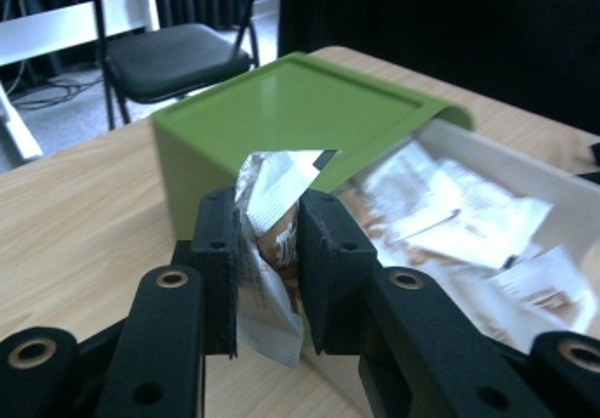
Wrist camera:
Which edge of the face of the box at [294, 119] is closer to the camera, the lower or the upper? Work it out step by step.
Normal (right, down, forward): [0.06, -0.73, -0.68]
Result: Lower.
